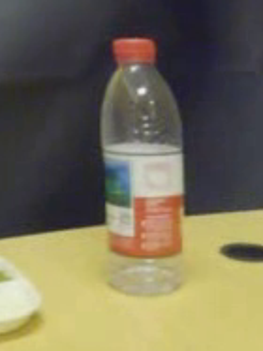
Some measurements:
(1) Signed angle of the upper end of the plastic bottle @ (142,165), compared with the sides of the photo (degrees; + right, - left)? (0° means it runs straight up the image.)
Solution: -2
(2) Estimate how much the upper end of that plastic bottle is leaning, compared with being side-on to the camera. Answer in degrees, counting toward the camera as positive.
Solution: 4
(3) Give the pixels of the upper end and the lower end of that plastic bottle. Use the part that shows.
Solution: (132,38) and (142,294)
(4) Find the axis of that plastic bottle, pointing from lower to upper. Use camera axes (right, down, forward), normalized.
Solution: (0.00, -1.00, -0.08)
